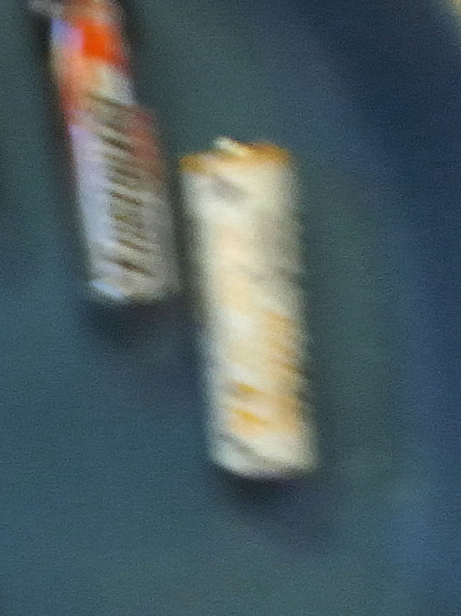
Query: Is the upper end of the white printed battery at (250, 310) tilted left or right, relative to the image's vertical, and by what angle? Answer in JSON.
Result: {"direction": "left", "degrees": 5}
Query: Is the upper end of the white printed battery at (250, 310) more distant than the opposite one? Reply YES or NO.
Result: NO
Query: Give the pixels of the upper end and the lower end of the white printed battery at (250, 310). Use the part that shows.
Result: (235, 136) and (266, 480)
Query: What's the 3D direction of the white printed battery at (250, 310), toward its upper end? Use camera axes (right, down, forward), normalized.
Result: (-0.12, -0.98, -0.15)
